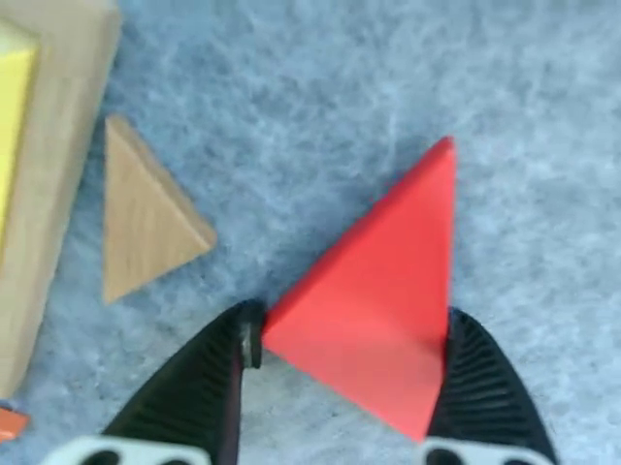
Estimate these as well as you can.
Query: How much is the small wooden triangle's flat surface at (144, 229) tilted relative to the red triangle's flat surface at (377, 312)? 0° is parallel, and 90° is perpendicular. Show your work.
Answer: Normal (right, down, forward): (-0.13, 0.48, -0.87)
Other normal: (-0.10, 0.46, -0.88)
Result: 3 deg
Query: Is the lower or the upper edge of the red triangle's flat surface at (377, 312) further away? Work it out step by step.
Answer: Normal (right, down, forward): (-0.10, 0.46, -0.88)
Result: lower
